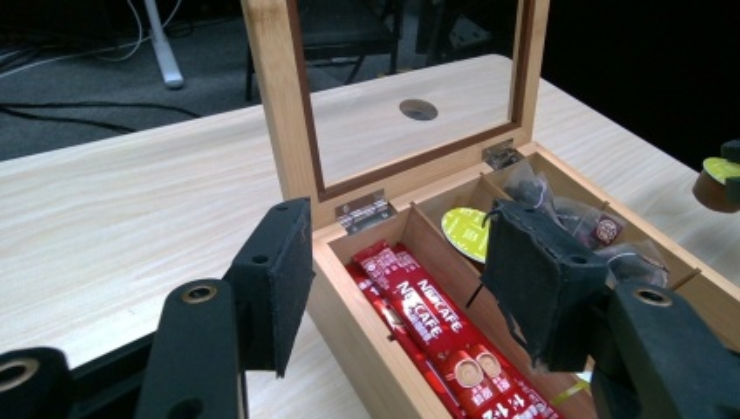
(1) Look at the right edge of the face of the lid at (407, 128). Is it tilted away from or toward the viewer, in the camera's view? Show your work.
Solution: Normal (right, down, forward): [0.57, 0.29, -0.77]
Result: away
